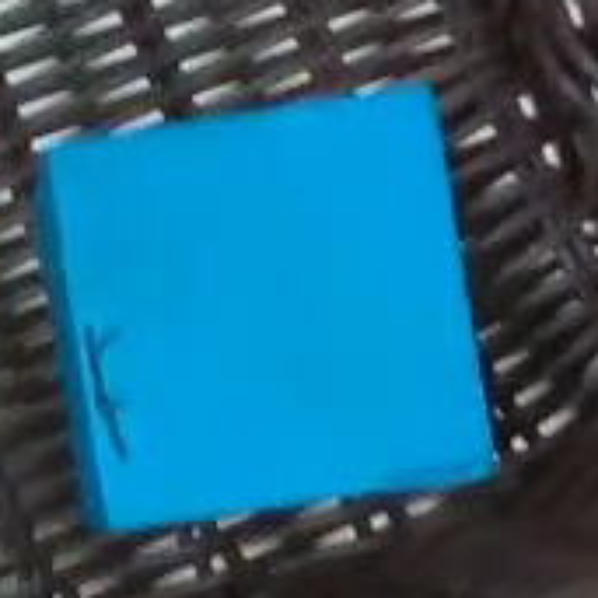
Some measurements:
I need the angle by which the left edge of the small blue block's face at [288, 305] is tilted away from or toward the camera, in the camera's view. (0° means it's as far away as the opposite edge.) 4 deg toward the camera
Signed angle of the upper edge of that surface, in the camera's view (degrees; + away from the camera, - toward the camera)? 14
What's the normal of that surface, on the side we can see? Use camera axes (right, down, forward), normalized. [0.07, -0.25, -0.96]
